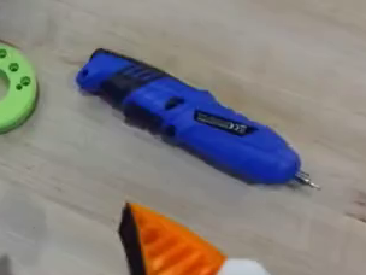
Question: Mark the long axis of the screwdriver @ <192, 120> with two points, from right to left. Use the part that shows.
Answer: <318, 187> and <84, 62>

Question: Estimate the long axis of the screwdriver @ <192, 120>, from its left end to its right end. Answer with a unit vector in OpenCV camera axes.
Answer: (0.85, 0.52, -0.01)

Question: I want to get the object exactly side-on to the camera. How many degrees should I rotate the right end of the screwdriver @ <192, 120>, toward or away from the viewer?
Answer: Turn it away from the viewer by 1 degree.

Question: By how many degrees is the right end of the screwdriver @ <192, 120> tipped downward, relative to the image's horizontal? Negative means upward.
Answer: 28

